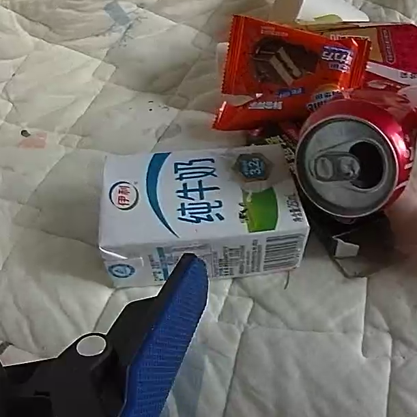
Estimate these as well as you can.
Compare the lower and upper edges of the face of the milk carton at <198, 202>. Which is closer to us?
Lower.
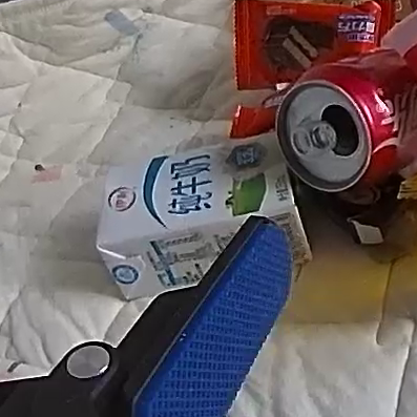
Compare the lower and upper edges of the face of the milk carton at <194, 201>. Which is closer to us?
Lower.
